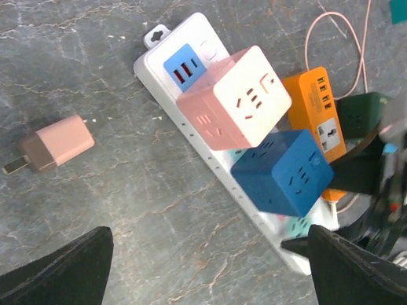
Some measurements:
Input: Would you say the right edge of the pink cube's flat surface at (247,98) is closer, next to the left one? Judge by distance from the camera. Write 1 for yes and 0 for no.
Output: 0
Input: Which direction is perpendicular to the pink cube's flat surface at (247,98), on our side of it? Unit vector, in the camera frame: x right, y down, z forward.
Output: [0.51, -0.03, -0.86]
